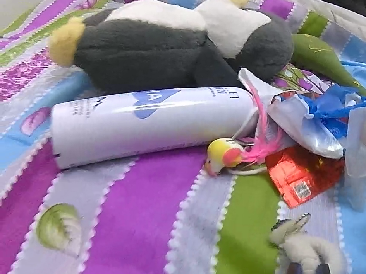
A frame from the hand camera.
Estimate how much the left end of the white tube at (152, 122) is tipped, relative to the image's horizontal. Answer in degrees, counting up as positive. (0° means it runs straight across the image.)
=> -8
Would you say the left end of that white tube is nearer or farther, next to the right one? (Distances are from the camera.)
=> Nearer
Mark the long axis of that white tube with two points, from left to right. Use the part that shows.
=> (51, 141) and (257, 112)
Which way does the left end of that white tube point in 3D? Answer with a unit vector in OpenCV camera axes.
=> [-0.95, 0.11, -0.28]
